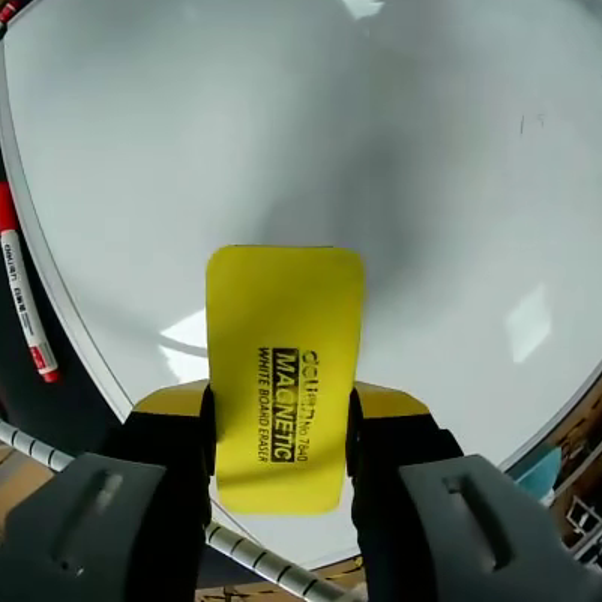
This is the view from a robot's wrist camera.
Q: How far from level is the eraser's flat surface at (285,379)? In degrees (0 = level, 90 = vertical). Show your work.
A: Normal (right, down, forward): x=0.08, y=0.13, z=-0.99
Up: x=0.09, y=0.19, z=-0.98
Result: 3°
